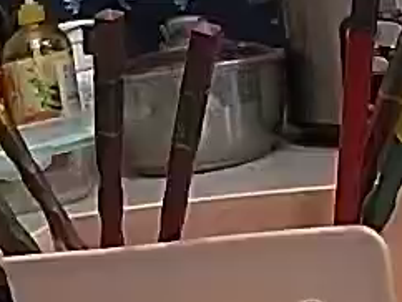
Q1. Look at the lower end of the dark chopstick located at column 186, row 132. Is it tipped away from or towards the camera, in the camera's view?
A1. Away from the camera.

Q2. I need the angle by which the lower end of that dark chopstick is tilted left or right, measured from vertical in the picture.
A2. 10° left.

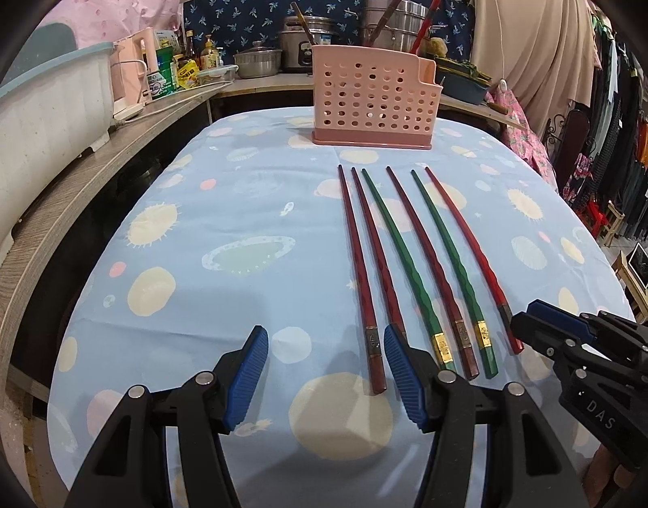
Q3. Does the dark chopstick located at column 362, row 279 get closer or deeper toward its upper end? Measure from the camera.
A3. Deeper.

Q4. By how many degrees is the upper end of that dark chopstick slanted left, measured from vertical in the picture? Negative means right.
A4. 10

